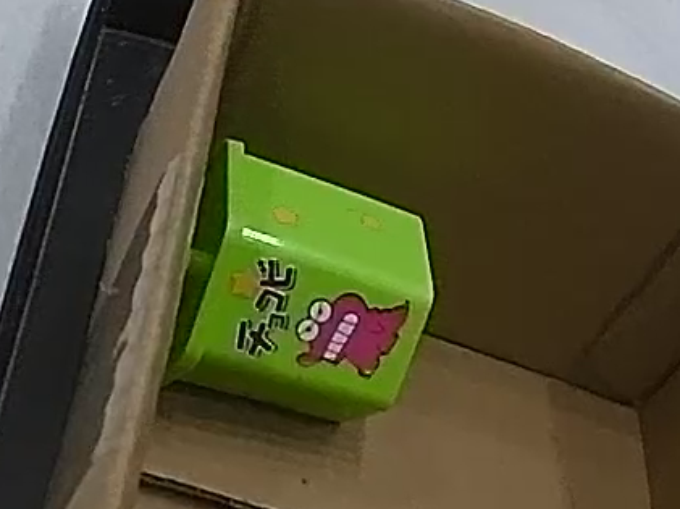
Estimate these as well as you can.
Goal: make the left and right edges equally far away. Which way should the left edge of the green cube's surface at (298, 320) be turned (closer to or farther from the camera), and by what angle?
turn it farther from the camera by 9°

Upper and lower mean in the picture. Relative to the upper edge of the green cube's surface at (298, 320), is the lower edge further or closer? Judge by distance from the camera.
further

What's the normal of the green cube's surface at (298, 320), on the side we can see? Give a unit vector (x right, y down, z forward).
x=0.16, y=0.47, z=-0.87

